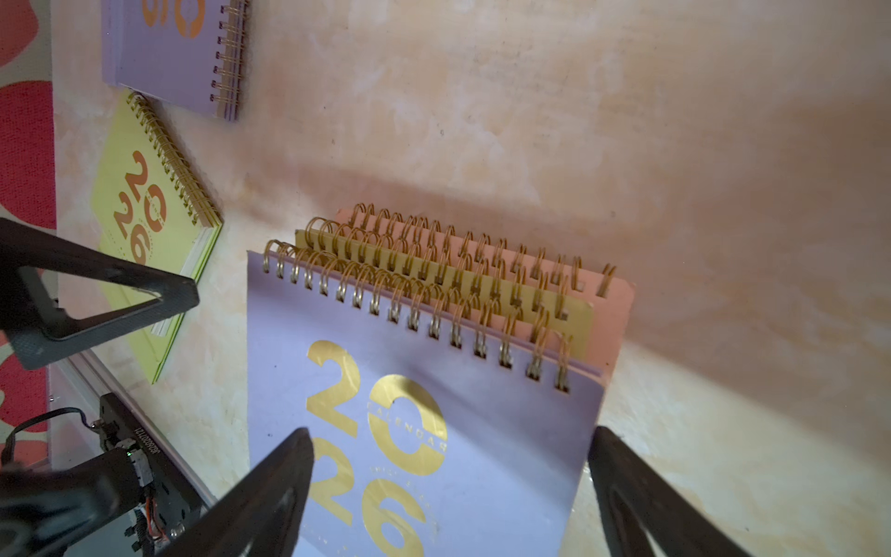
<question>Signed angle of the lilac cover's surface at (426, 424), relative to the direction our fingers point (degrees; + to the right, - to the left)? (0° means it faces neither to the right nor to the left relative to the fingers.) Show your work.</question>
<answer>Normal (right, down, forward): x=-0.44, y=0.18, z=-0.88
Fingers: x=0.01, y=-0.47, z=0.88
Result: -26</answer>
